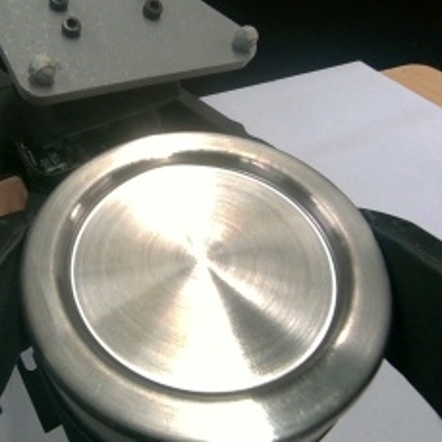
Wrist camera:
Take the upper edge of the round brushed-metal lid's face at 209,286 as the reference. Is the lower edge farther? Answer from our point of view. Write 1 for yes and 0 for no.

0

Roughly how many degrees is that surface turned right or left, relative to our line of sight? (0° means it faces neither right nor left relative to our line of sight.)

Right by 7°

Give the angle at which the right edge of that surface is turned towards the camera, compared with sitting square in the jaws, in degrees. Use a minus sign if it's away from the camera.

1

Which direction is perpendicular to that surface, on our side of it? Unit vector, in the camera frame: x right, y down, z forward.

x=0.13, y=-0.52, z=-0.84

